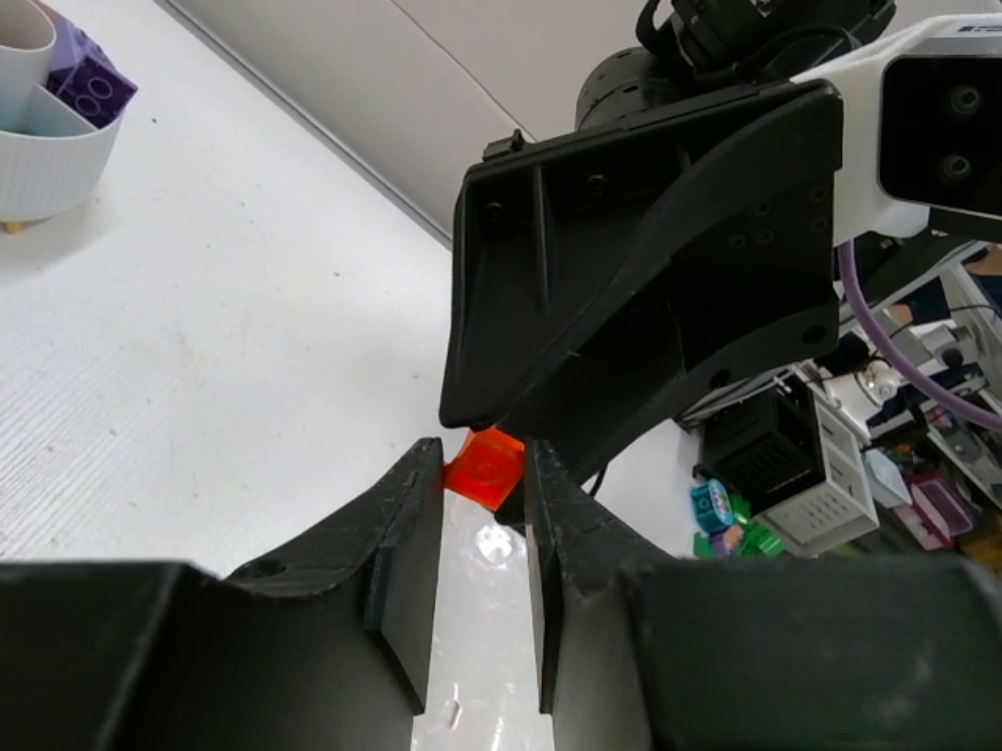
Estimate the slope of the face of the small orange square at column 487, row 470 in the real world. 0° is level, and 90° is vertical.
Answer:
75 deg.
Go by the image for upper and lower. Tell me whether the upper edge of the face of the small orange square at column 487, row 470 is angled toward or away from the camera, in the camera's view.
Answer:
Toward the camera.
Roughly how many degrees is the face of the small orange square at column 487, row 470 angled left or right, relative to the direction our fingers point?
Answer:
Right by 1 deg.
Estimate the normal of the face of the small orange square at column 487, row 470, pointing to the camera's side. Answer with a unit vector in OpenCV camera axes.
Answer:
x=0.00, y=0.46, z=-0.89
